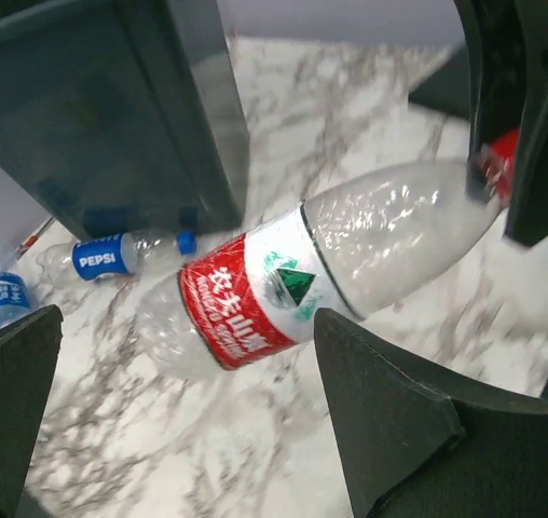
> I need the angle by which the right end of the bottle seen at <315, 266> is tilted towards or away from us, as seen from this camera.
Towards by 10°.
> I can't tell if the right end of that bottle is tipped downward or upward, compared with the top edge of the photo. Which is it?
Up.
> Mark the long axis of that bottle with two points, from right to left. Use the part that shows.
<523, 164> and <144, 350>
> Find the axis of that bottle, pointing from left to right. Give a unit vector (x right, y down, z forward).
[0.87, -0.45, -0.22]
